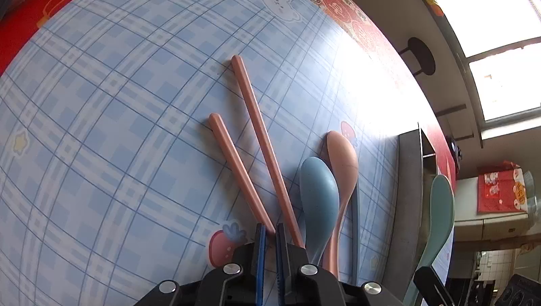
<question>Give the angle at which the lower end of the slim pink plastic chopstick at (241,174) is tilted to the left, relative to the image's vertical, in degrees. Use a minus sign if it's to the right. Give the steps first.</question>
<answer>Ends: lower (271,236); upper (212,113)
Result: -26</answer>
